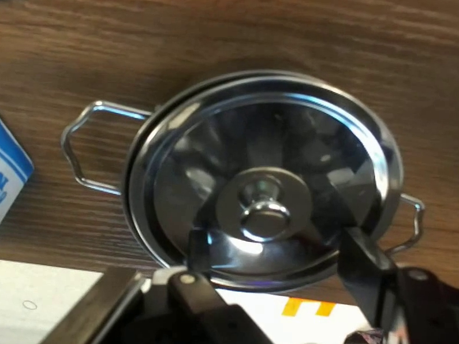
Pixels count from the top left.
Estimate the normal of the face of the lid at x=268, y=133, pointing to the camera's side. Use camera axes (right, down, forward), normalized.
[0.06, 0.51, -0.86]
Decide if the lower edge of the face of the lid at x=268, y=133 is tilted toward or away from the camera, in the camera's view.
away
